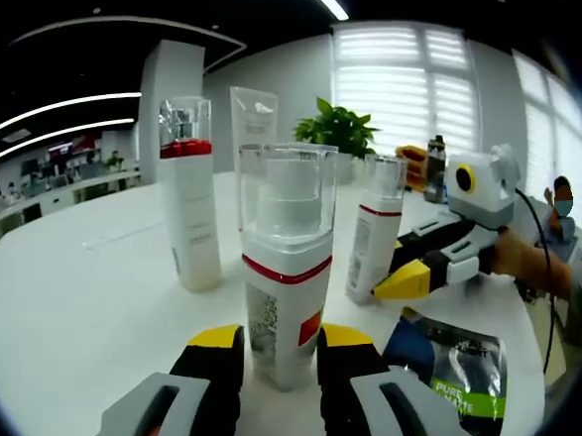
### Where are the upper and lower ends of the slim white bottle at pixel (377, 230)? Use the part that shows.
(389, 156) and (356, 303)

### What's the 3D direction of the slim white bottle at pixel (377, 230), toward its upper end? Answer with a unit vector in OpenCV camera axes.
[0.07, -0.94, -0.32]

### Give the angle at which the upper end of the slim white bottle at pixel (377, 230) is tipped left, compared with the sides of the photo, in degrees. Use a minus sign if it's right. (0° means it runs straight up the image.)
-13

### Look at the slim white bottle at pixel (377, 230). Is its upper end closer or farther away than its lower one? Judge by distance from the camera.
closer

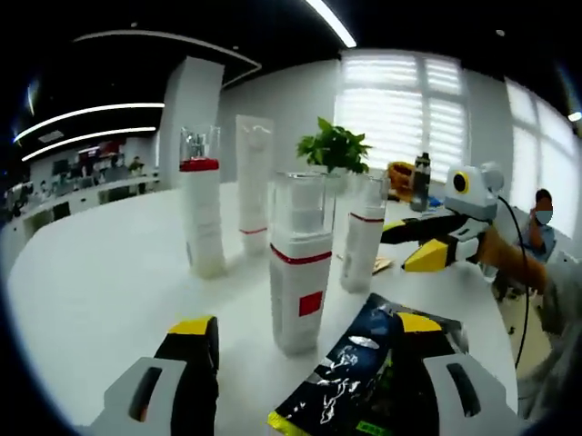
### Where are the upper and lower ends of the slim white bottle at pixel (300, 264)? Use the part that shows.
(304, 173) and (295, 354)

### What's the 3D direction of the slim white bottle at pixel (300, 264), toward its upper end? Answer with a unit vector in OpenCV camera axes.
[0.04, -0.98, -0.21]

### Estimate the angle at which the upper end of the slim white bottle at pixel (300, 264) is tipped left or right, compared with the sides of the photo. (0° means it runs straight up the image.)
right by 3 deg

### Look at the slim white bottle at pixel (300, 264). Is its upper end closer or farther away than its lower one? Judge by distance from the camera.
closer

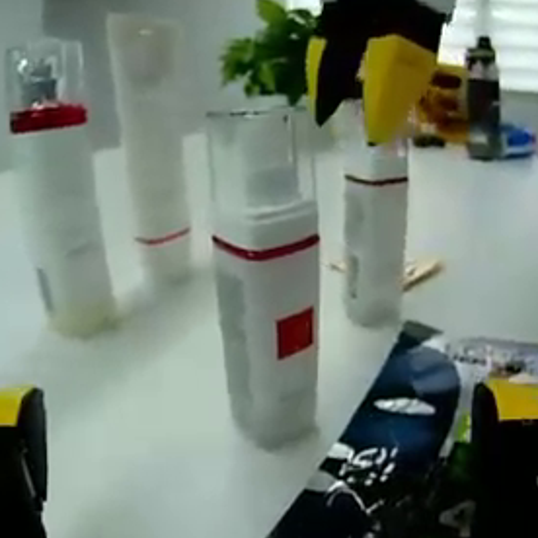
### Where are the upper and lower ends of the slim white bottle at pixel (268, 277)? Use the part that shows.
(255, 109) and (279, 444)

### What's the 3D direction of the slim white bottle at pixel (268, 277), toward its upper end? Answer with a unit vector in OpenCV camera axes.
[-0.07, -0.93, -0.35]

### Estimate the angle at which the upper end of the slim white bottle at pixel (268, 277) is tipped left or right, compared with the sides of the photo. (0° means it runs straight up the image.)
left by 4 deg

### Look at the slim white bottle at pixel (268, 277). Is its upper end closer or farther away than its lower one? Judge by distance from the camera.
closer

